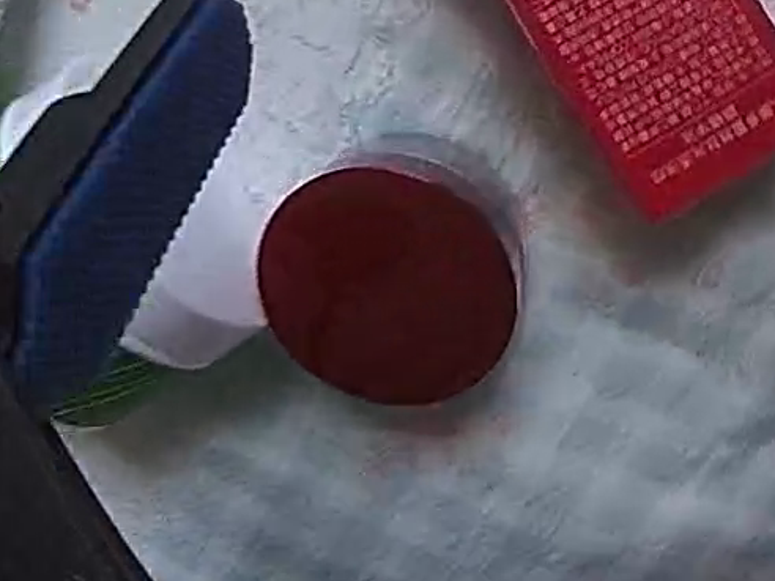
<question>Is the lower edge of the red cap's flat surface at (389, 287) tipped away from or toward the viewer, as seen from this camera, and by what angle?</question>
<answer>20 degrees away.</answer>
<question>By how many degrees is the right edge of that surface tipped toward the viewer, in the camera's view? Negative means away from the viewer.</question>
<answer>12</answer>
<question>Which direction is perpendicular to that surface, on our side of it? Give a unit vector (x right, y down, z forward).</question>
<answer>x=-0.20, y=0.34, z=-0.92</answer>
